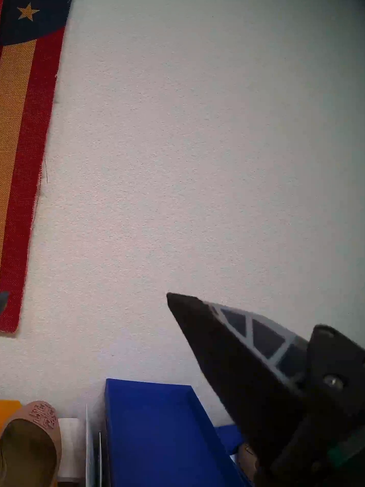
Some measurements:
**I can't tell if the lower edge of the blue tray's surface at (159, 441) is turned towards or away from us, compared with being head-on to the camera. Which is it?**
Towards

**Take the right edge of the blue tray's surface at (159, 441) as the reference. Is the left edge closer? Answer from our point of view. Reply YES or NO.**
YES

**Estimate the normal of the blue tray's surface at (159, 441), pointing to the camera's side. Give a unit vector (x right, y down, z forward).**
[0.19, -0.98, -0.11]

